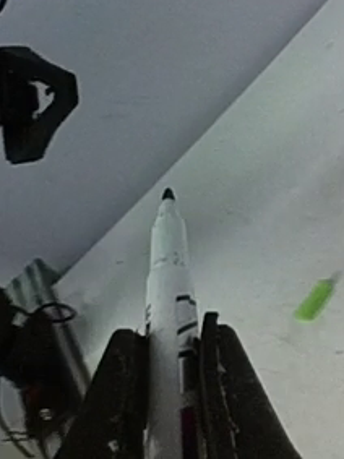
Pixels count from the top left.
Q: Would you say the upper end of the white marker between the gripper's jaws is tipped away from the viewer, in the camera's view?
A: yes
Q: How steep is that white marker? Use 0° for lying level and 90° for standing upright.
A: 6°
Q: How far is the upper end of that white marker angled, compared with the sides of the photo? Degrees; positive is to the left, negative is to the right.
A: 0
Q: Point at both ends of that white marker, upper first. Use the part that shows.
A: (171,190) and (173,458)
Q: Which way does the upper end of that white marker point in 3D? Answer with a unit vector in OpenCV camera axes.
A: x=0.00, y=-0.58, z=0.81
